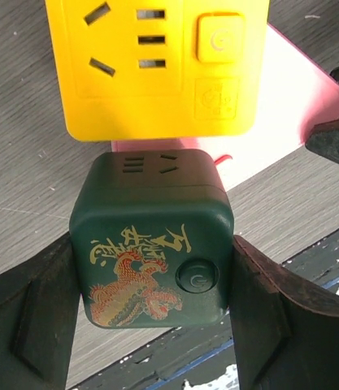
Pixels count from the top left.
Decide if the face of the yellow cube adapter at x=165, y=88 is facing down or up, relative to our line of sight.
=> Down
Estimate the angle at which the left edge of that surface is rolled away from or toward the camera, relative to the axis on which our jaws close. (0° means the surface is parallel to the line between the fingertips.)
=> Toward by 1°
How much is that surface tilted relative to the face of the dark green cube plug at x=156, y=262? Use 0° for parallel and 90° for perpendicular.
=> 9°
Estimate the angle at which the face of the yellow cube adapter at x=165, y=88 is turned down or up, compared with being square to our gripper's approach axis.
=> Up by 15°
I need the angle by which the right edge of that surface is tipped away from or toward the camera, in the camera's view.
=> Away by 2°
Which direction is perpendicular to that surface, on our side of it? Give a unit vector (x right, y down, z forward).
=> (0.05, 0.56, -0.83)
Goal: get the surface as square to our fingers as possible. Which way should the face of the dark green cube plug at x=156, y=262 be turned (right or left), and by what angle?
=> Turn it left by 1°
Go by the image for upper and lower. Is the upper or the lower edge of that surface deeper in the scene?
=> Lower
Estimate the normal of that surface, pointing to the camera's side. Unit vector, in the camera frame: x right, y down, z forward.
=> (0.05, 0.42, -0.91)
